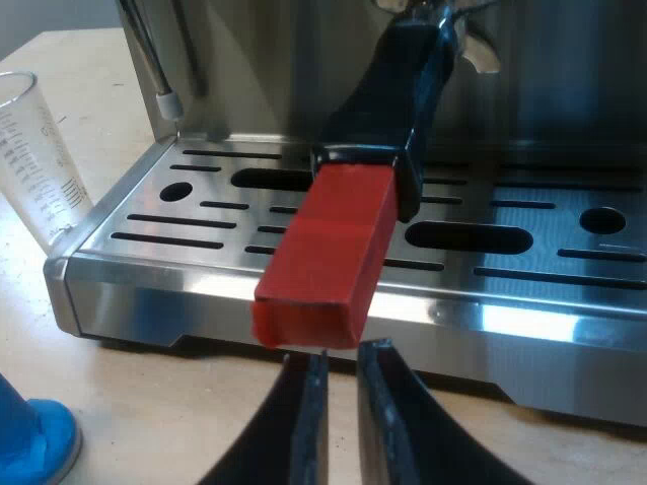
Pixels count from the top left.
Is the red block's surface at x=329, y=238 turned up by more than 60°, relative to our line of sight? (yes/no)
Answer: No.
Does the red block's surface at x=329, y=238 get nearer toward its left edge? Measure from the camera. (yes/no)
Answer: No.
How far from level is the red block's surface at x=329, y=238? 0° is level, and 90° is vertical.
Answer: 1°.
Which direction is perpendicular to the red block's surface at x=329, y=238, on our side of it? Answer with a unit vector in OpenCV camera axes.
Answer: x=-0.18, y=-0.73, z=-0.66
